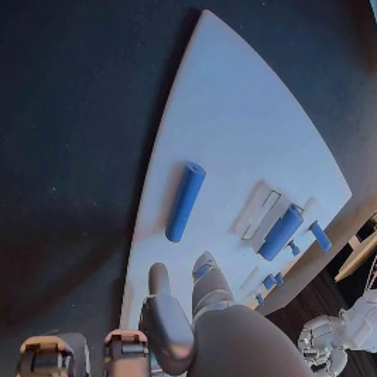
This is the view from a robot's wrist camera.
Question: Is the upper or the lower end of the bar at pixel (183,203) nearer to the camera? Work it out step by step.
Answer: Ends: upper (198,165); lower (170,240)
Axis, lower to upper (right, down, forward): (0.38, -0.83, -0.40)
Result: upper

